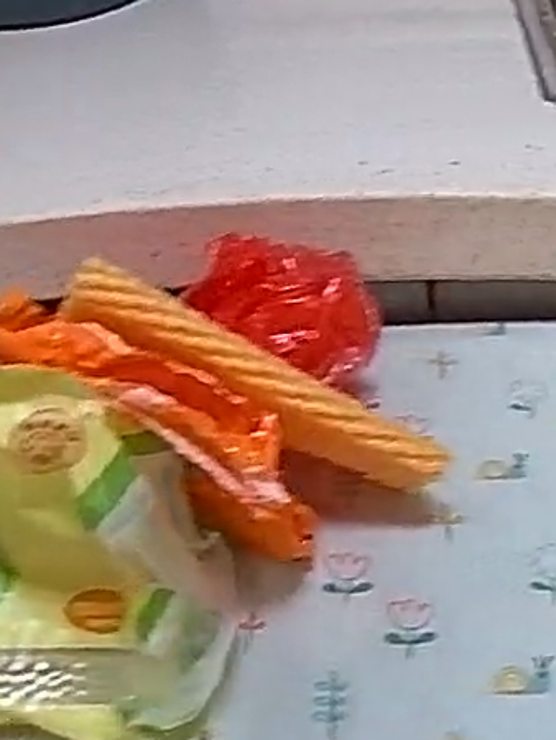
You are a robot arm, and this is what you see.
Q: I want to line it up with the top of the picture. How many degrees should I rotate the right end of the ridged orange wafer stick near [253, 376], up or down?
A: turn it up by 31 degrees
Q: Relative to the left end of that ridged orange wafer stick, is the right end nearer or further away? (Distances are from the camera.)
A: further away
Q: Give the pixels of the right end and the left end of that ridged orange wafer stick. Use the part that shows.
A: [432, 486] and [75, 268]
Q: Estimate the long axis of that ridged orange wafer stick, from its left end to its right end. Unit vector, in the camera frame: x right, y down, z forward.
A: [0.83, 0.51, 0.23]
